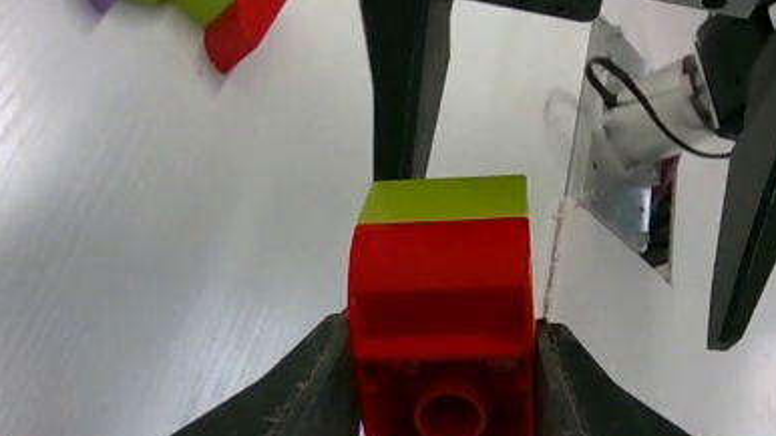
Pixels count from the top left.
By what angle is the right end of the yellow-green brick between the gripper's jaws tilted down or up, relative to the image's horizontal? 4 deg up
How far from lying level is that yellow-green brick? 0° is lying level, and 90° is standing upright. 49 deg
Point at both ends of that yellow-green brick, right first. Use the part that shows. (526,194) and (359,206)
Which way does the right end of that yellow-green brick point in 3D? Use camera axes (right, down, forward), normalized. [0.98, -0.07, -0.16]
